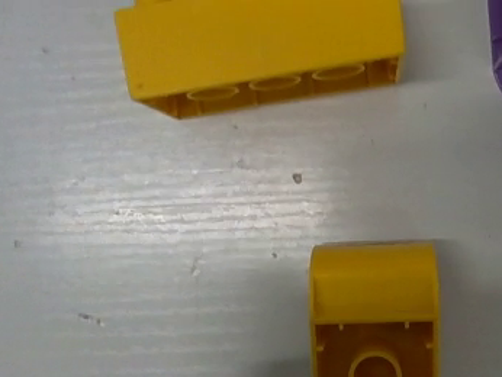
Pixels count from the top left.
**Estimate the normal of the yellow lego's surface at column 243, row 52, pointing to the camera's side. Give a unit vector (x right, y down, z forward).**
x=-0.21, y=-0.04, z=-0.98

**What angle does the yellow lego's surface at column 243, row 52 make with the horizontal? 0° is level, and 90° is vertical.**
1°.

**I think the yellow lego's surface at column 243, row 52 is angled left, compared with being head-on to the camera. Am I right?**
Yes.

